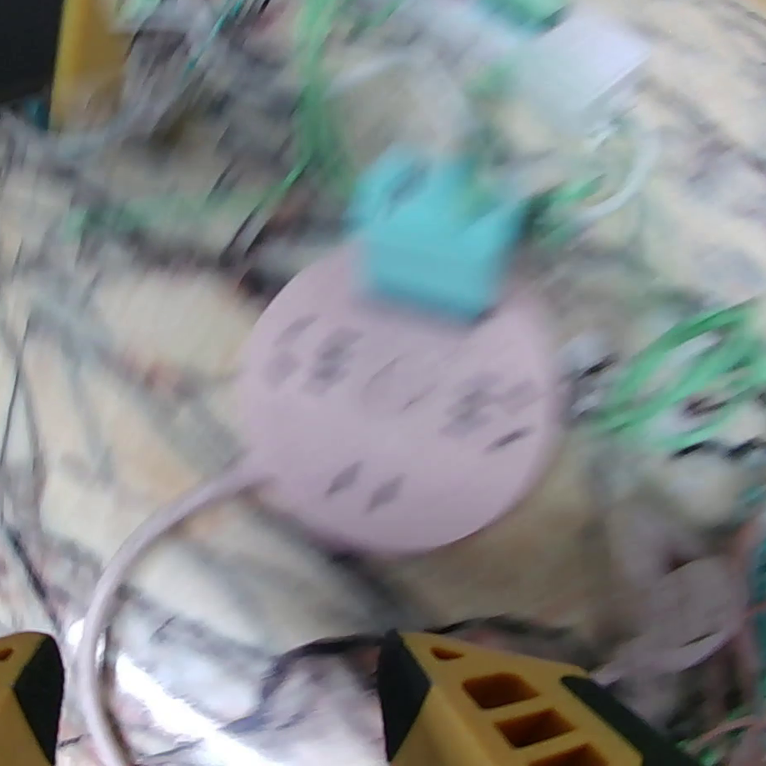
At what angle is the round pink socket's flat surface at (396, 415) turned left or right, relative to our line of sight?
0°
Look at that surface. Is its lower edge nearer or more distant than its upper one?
nearer
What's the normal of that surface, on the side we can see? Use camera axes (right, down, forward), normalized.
[-0.02, -0.31, -0.95]
